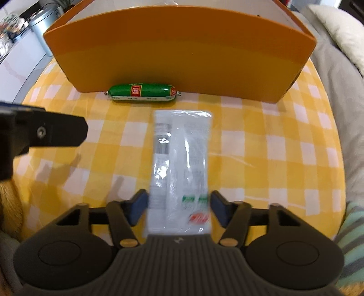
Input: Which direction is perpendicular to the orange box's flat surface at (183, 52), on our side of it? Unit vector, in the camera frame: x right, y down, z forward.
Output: [-0.07, 0.92, -0.39]
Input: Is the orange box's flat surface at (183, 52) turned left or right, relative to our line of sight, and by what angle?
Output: left by 4 degrees
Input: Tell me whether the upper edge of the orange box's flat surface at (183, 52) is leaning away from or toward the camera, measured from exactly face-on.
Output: toward
